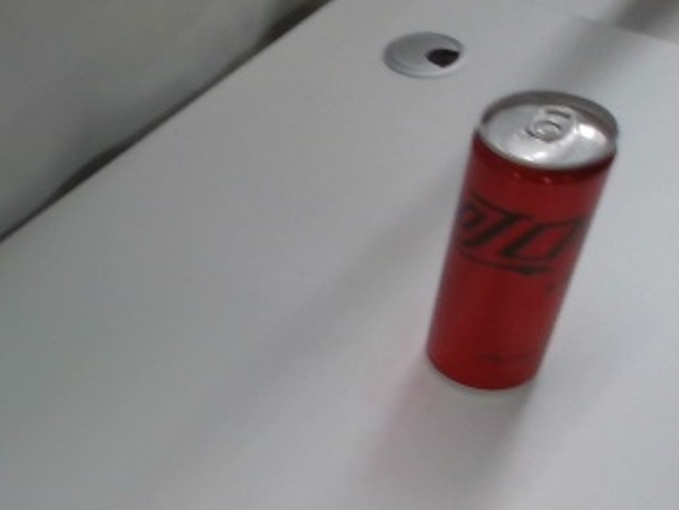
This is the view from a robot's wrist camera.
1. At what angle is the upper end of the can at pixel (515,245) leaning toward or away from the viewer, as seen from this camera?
34° toward
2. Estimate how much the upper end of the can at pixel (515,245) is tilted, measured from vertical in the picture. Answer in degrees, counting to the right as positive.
15
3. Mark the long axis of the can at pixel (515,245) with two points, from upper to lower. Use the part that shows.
(555,92) and (477,389)
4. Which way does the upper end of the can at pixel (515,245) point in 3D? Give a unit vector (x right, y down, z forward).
(0.09, -0.81, -0.58)
